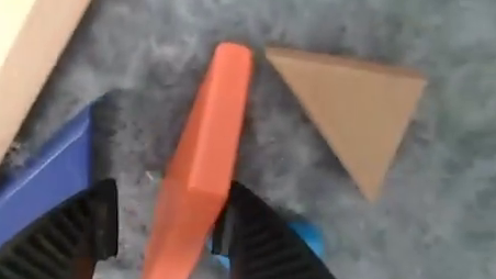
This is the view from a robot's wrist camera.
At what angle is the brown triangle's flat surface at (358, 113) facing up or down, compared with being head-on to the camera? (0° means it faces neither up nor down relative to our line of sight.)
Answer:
Down by 25 degrees.
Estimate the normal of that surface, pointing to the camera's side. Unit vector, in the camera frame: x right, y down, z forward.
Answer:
(0.07, 0.46, -0.89)
